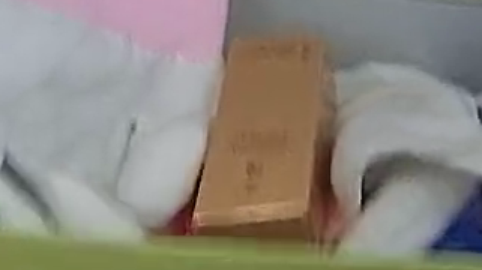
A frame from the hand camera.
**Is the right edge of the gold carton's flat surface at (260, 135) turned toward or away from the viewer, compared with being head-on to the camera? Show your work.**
Normal (right, down, forward): (-0.20, -0.75, -0.64)
Result: Toward.

